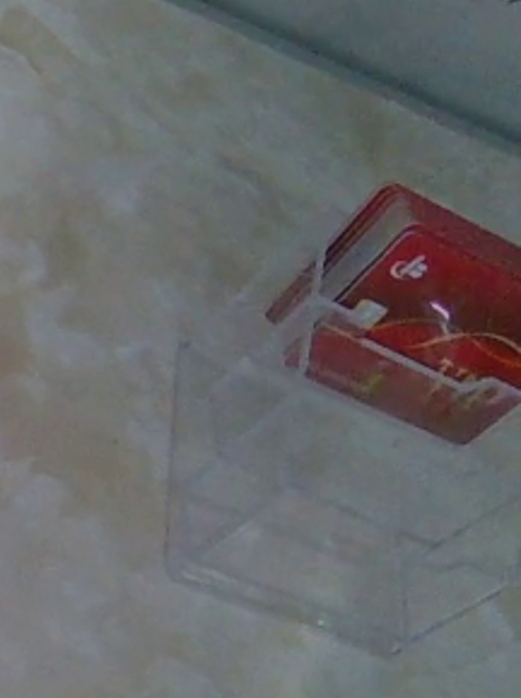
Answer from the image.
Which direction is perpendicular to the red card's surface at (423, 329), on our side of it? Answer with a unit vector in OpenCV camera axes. [0.33, 0.53, -0.78]
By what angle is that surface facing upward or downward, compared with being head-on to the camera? 36° down.
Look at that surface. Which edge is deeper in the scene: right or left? Right.
